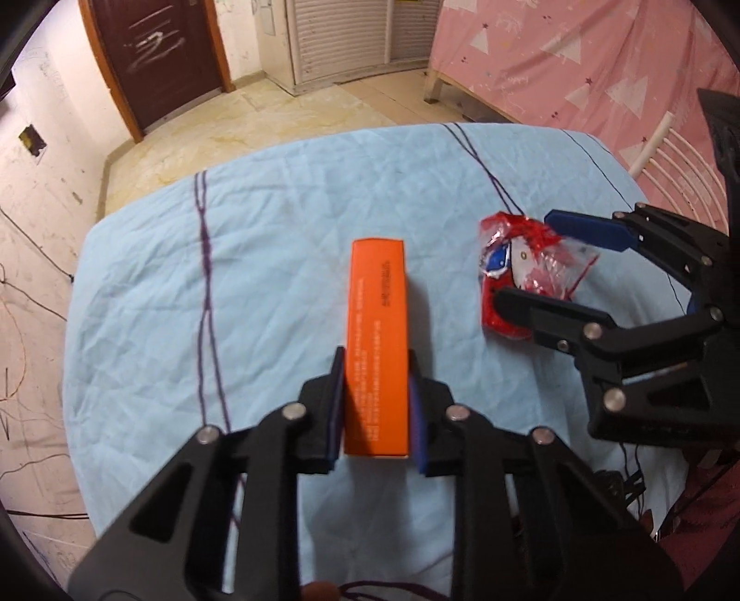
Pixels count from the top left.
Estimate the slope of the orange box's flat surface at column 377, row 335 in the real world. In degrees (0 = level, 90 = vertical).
4 deg
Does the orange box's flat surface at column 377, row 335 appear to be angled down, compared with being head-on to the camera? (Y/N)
N
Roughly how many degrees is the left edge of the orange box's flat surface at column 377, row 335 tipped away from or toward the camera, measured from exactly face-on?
away by 1 deg
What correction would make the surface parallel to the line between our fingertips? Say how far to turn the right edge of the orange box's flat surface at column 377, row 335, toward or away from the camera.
turn it away from the camera by 2 deg
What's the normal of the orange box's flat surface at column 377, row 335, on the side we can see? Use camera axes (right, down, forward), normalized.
x=-0.04, y=-0.40, z=-0.92
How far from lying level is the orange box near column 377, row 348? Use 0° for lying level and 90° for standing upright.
1 deg
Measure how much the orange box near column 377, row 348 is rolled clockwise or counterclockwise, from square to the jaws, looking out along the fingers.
clockwise by 1 deg
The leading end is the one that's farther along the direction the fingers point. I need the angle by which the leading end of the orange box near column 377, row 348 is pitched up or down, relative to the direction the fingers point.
up by 50 deg
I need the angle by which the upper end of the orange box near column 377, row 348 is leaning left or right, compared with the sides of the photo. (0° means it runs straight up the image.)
right by 1 deg
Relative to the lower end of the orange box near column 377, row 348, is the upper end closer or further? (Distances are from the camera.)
further
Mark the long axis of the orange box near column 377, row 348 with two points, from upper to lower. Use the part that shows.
column 378, row 238 and column 376, row 457
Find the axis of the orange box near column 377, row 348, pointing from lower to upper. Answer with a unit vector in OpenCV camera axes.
x=0.02, y=-0.92, z=0.40
